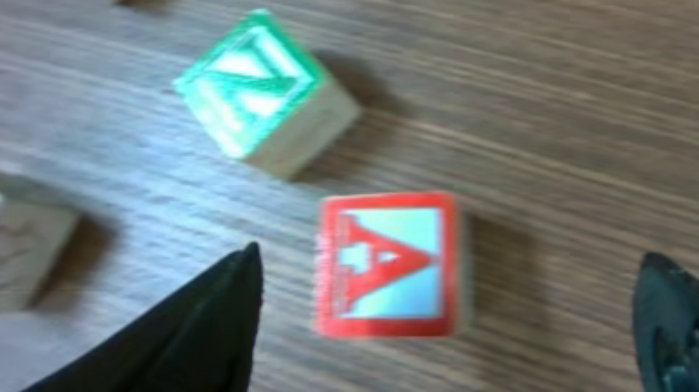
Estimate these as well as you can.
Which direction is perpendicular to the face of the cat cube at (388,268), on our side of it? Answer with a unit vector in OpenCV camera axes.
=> [-0.28, -0.13, -0.95]
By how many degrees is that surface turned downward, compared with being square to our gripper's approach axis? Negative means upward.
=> -44
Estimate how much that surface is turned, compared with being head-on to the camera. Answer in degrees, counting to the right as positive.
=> -12
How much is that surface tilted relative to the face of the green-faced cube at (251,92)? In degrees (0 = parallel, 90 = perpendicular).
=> 1 degree
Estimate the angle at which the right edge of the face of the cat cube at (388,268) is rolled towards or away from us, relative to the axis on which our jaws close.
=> 7 degrees towards
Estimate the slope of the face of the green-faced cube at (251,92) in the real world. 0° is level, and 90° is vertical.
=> 1 degree
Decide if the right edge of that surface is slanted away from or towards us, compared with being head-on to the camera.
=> towards
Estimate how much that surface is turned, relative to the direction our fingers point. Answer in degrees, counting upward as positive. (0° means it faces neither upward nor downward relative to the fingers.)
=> 45
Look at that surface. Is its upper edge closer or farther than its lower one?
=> farther
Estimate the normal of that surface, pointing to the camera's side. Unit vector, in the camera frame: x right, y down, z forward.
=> [-0.27, -0.14, -0.95]
